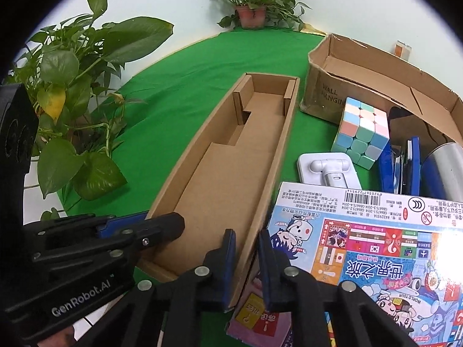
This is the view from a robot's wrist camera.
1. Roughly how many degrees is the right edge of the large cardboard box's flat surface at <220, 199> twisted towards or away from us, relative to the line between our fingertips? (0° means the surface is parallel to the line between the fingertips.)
8 deg towards.
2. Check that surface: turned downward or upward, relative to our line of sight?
Up.
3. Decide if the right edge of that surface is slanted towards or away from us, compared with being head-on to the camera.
Towards.
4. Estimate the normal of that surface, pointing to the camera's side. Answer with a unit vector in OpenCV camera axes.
x=-0.20, y=-0.58, z=-0.79
